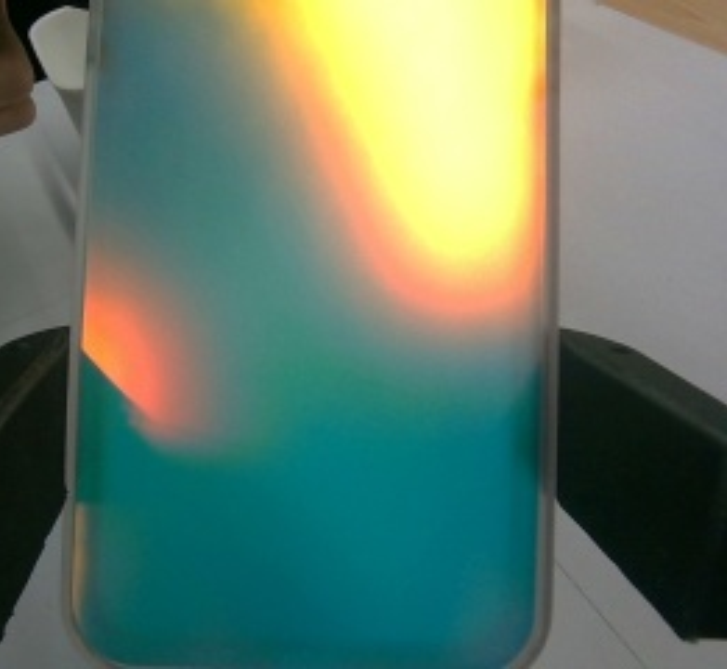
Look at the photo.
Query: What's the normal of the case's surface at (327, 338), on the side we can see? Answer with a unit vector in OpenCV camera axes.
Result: [0.19, -0.05, -0.98]
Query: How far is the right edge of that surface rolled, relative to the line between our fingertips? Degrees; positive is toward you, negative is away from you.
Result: 0
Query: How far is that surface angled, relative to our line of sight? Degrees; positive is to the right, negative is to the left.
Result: 8
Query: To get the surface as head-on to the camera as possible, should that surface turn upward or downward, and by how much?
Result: turn it down by 3°
